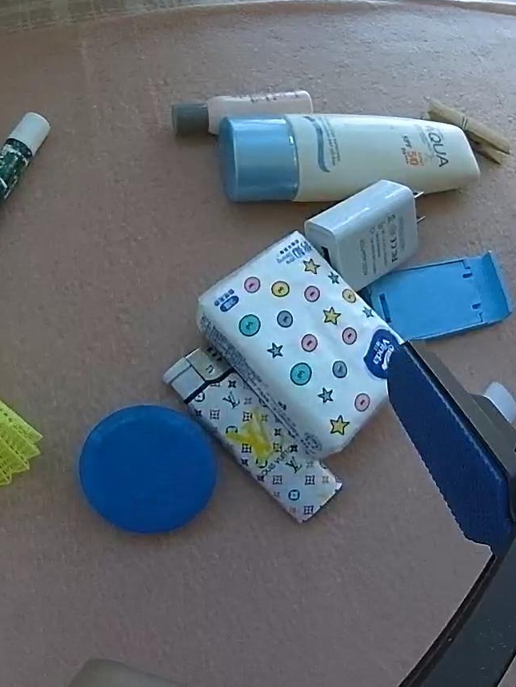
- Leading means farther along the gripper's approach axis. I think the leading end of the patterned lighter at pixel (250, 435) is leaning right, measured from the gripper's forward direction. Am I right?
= no
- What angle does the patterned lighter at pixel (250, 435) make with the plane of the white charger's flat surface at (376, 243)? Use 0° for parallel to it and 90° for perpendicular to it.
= 46°
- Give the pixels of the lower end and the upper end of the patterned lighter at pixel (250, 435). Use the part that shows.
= (319, 510) and (182, 356)
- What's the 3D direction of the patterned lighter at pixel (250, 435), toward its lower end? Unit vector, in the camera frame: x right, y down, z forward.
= (0.66, 0.75, -0.06)
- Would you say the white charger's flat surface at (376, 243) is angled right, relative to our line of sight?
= yes
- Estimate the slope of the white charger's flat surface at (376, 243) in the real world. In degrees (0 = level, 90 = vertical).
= 47°
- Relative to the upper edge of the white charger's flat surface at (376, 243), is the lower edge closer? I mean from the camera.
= no
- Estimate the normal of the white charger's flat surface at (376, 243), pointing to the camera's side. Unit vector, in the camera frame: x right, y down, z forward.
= (0.49, 0.47, -0.73)
